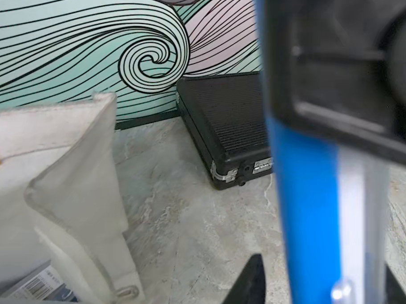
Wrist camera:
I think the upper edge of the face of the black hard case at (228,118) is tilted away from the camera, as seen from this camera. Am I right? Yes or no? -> yes
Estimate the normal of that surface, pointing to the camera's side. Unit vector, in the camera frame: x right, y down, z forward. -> (0.06, -0.70, -0.71)
